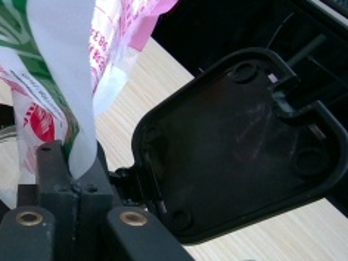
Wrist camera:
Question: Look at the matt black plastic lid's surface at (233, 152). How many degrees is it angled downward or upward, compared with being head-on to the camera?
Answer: up by 23 deg

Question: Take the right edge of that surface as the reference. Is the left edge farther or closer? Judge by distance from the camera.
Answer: farther

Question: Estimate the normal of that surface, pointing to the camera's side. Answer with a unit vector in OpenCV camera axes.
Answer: (-0.58, -0.38, -0.72)

